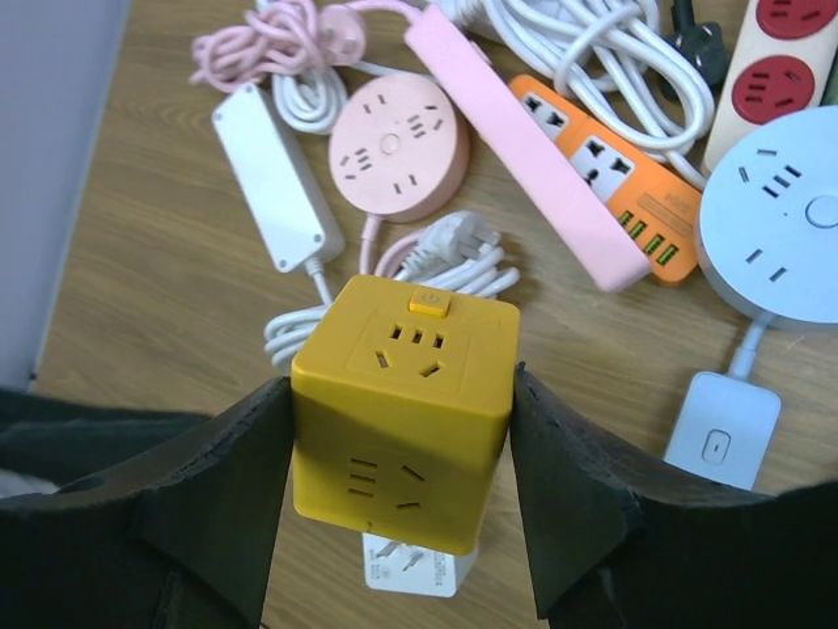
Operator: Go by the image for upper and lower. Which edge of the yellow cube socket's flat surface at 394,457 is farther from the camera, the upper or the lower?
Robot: lower
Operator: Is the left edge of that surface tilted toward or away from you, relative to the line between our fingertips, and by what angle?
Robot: 11 deg away
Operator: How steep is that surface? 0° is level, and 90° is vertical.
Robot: 33 deg
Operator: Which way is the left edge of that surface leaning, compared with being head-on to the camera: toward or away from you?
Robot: away
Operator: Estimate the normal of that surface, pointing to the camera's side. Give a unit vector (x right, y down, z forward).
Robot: x=-0.20, y=0.48, z=-0.85
